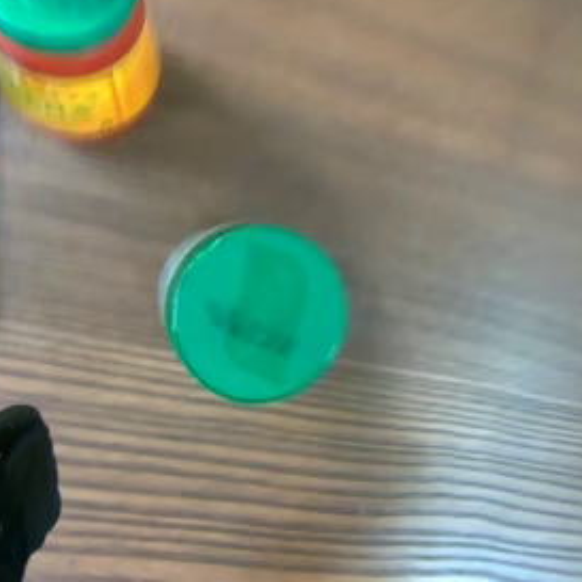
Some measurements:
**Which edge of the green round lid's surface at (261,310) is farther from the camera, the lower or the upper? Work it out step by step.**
Normal (right, down, forward): [0.20, 0.12, -0.97]
Result: the lower edge

